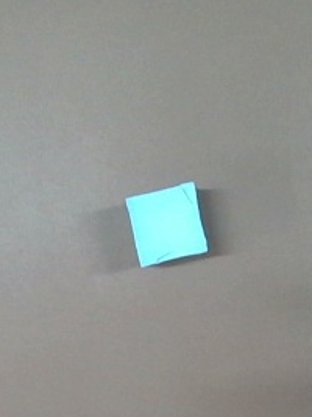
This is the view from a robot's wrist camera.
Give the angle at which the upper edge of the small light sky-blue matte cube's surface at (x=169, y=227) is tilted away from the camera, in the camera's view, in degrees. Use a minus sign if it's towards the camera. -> 0
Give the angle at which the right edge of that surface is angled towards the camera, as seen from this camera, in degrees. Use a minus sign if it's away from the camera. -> 1
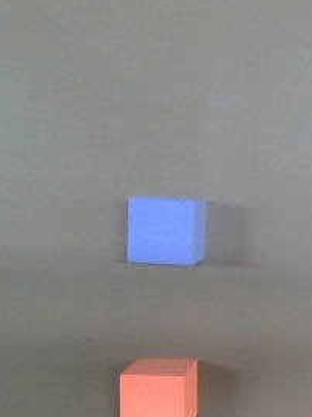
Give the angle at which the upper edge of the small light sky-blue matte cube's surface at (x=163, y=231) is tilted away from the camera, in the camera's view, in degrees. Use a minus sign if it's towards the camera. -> -5
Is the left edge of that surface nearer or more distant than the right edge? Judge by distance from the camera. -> more distant
